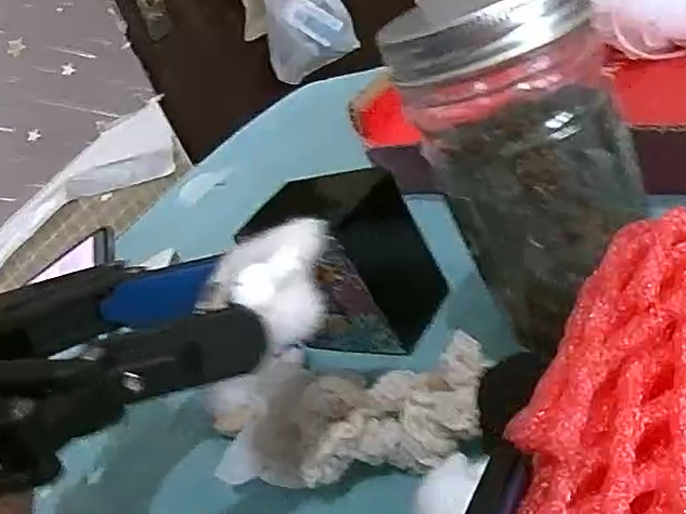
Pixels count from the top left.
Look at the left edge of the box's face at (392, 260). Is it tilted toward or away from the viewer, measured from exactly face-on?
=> toward
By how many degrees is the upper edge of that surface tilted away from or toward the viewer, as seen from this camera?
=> 0°
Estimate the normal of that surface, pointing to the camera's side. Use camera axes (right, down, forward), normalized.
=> (0.67, 0.00, -0.74)
